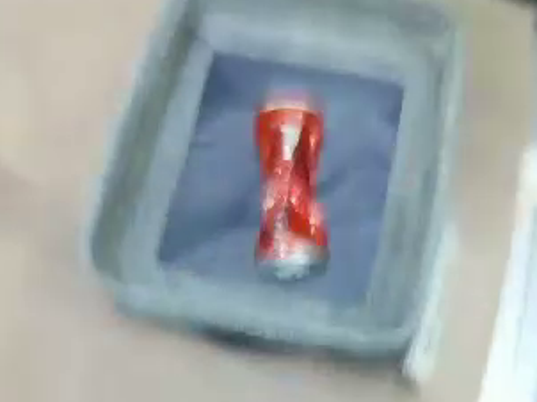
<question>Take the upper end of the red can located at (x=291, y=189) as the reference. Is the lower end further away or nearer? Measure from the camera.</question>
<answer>nearer</answer>
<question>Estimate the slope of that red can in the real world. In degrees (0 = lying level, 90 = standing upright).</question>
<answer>6 degrees</answer>
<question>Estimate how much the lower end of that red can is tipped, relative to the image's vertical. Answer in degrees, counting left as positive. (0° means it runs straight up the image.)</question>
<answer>-2</answer>
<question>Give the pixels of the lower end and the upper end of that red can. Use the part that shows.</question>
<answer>(x=295, y=278) and (x=287, y=100)</answer>
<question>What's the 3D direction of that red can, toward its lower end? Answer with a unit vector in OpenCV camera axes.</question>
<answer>x=0.03, y=0.95, z=-0.30</answer>
